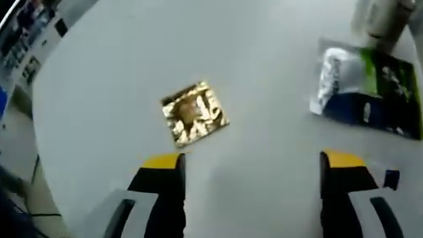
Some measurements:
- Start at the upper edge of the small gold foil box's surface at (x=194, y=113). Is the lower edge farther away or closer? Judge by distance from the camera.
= Closer
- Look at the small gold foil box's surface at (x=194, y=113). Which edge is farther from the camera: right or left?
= Left
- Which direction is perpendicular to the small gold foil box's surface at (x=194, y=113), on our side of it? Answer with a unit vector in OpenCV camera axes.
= (-0.27, -0.39, -0.88)
